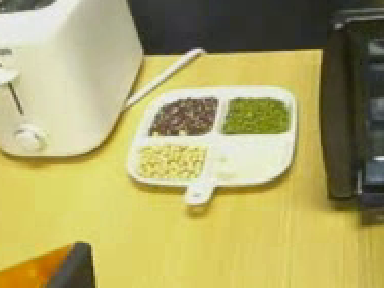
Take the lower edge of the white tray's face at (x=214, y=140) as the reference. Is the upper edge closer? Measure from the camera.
No

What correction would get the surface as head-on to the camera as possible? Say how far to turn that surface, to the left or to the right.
Turn it to the right by 9 degrees

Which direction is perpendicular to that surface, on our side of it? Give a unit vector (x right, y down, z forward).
[-0.13, -0.73, -0.67]

